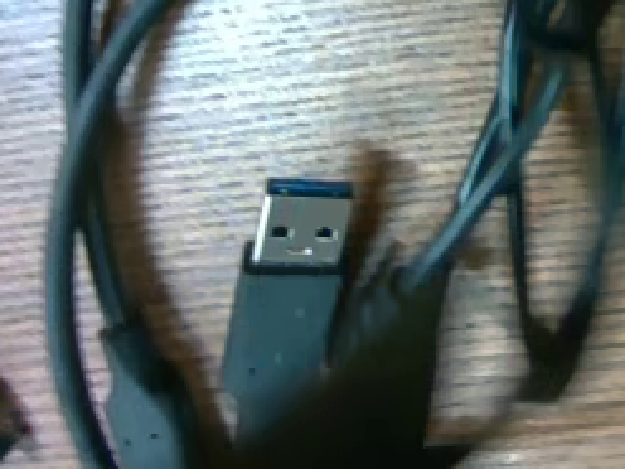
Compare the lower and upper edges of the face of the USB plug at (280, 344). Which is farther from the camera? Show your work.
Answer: Normal (right, down, forward): (-0.39, 0.38, -0.84)
Result: The lower edge.
